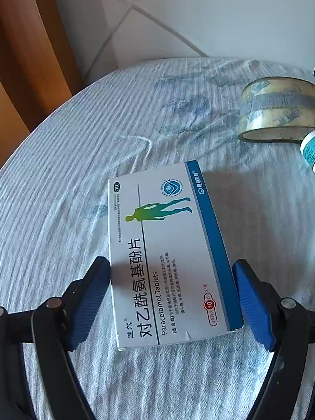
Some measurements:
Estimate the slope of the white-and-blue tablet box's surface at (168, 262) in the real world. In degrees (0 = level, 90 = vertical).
4°

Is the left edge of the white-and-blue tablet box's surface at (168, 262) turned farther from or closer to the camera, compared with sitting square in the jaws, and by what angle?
Farther by 6°

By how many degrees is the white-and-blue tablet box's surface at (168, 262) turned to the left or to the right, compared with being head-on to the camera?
Left by 5°

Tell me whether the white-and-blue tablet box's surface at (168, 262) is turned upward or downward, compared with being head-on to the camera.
Up

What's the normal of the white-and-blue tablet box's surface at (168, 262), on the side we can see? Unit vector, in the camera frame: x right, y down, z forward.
[-0.13, -0.47, -0.87]

